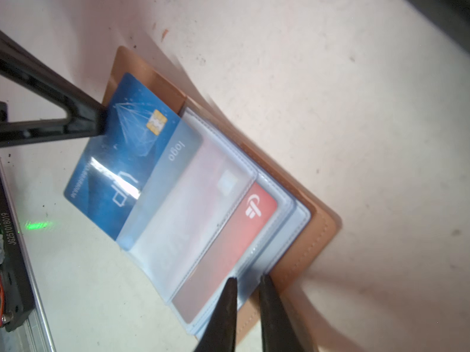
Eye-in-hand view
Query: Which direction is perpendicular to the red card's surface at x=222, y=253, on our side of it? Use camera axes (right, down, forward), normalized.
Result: (-0.40, 0.09, -0.91)
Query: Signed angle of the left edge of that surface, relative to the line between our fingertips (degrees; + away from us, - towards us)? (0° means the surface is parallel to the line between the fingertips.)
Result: 20
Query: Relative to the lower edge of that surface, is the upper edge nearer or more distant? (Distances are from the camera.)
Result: Nearer
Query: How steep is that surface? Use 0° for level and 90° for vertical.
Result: 7 degrees
